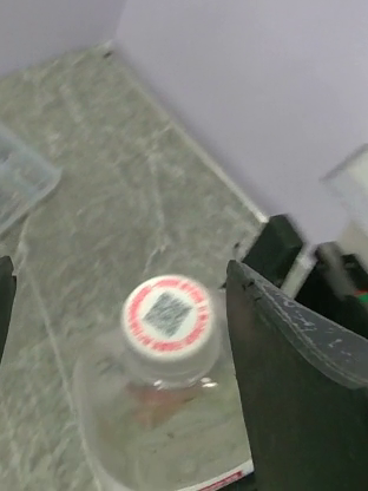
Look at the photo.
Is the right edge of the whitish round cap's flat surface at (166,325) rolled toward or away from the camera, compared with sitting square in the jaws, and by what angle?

2° toward the camera.

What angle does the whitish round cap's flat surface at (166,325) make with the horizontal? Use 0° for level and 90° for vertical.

27°.

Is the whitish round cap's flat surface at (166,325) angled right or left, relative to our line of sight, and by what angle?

1° right.

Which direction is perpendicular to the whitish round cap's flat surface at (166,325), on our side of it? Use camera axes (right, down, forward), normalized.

(0.04, -0.28, -0.96)

